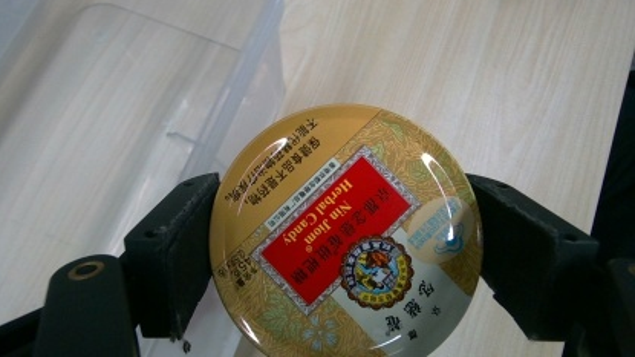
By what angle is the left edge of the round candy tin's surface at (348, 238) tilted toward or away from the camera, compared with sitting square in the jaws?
0 deg.
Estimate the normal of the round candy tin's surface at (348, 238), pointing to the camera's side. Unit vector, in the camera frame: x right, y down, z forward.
[0.02, -0.10, -0.99]
